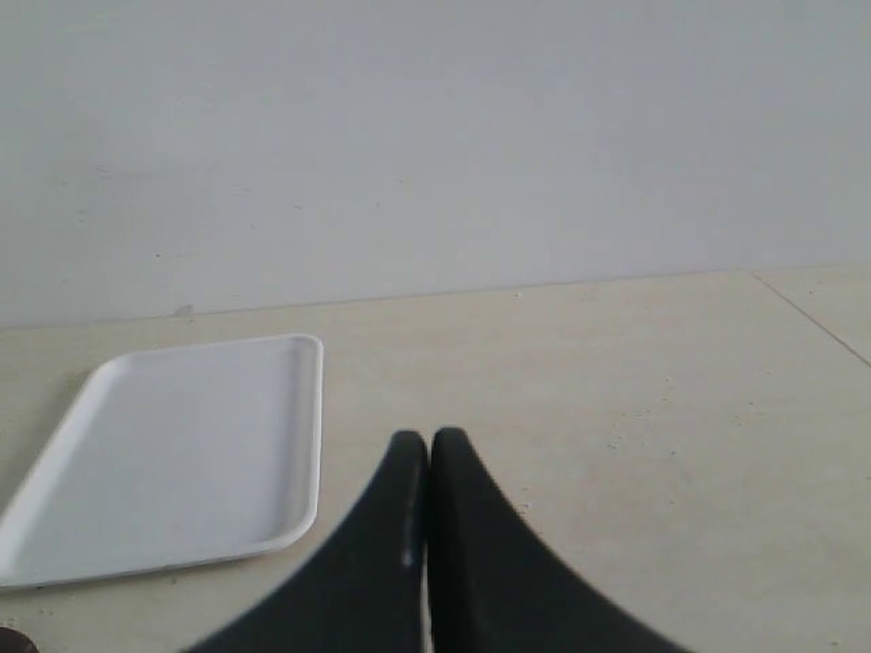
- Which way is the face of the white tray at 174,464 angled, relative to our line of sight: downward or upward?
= upward
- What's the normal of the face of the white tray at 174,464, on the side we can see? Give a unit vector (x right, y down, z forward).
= [-0.06, -0.88, -0.46]
